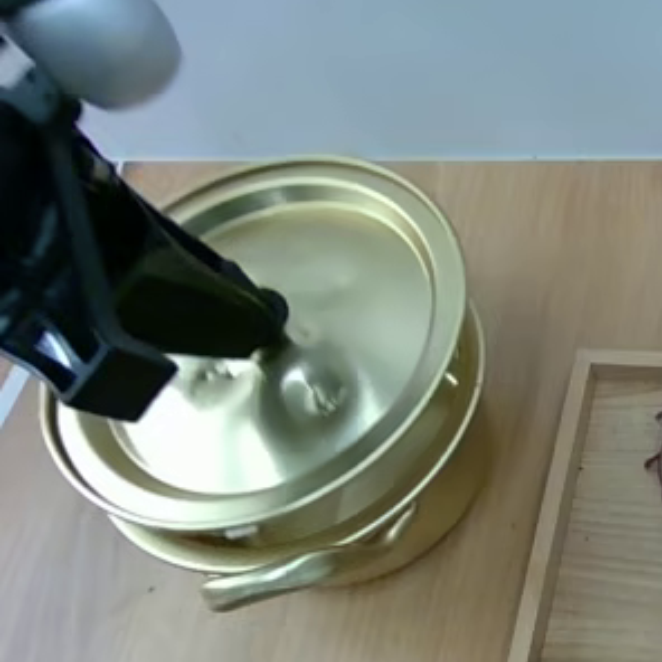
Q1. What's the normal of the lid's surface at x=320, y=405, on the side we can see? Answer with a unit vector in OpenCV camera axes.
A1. [-0.42, -0.55, -0.72]

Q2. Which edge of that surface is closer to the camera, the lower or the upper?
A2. Lower.

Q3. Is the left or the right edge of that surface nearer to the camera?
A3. Right.

